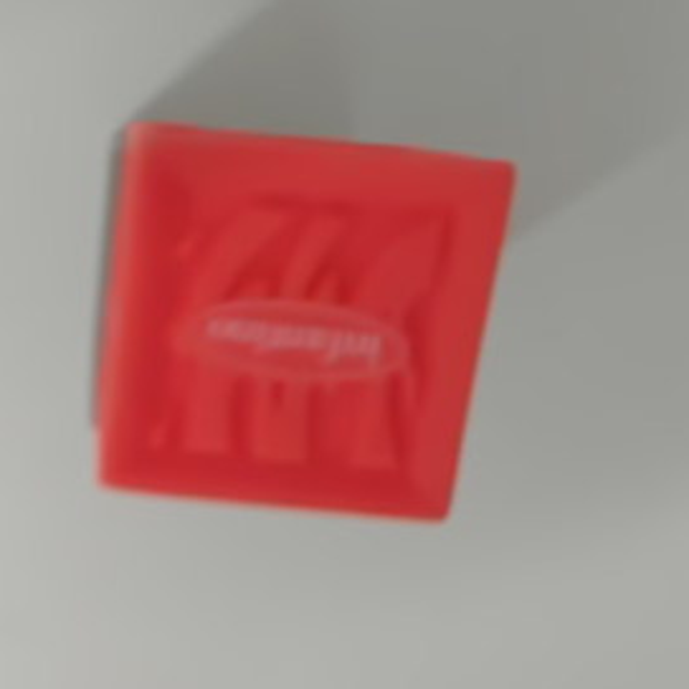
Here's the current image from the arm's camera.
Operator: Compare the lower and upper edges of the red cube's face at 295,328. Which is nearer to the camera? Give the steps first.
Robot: Normal (right, down, forward): (0.19, 0.15, -0.97)
Result: upper
